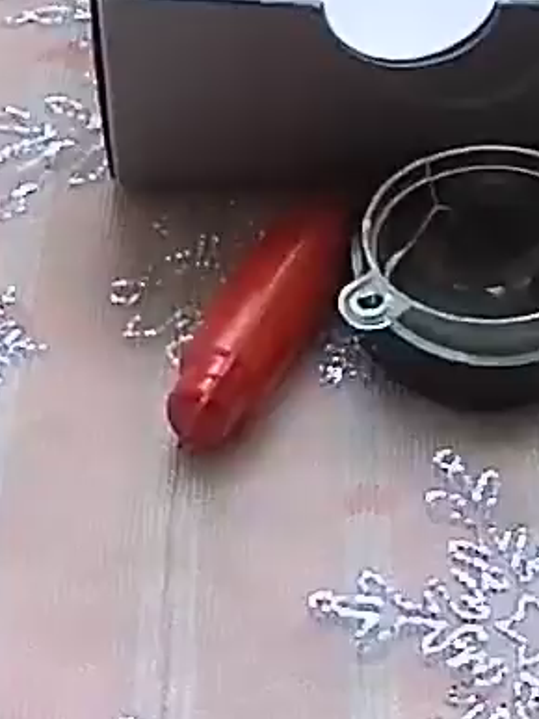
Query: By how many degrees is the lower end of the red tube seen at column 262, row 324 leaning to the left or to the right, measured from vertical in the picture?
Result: 32 degrees left.
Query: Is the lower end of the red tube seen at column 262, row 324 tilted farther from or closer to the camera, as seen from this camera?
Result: Closer.
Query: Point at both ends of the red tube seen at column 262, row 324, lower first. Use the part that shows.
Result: column 184, row 448 and column 339, row 200
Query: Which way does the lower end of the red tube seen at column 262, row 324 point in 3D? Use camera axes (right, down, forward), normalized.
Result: [-0.45, 0.74, -0.51]
